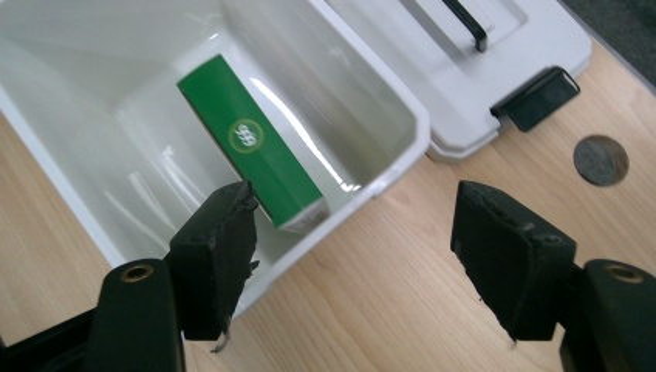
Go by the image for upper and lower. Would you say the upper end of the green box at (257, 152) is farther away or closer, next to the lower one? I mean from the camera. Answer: Farther away
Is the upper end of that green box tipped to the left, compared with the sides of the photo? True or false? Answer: True
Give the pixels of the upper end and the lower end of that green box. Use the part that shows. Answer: (196, 68) and (311, 228)
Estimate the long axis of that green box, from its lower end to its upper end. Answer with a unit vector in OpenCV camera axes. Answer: x=-0.59, y=-0.79, z=0.16
